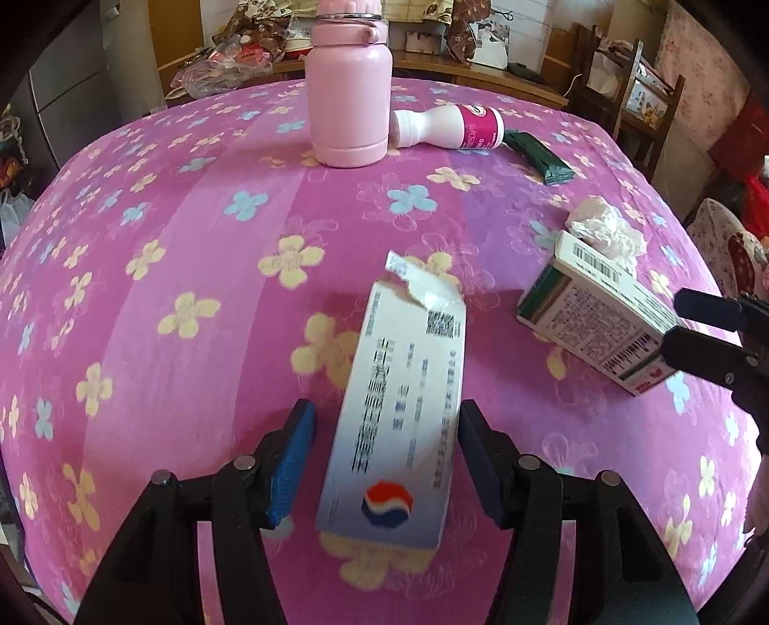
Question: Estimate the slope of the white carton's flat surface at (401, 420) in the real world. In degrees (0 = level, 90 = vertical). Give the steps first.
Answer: Normal (right, down, forward): [0.06, -0.53, -0.85]
Up: [0.05, -0.54, -0.84]
Result: 1°

